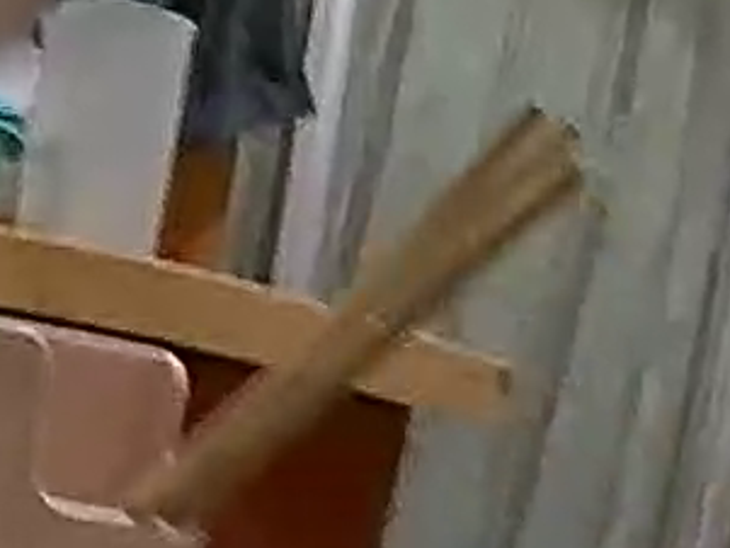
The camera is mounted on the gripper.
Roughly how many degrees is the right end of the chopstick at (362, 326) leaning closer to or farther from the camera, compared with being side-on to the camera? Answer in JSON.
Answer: {"direction": "closer", "degrees": 2}
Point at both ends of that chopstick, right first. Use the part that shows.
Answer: (572, 131) and (150, 530)
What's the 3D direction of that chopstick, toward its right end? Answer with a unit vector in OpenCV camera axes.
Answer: (0.71, -0.71, -0.01)
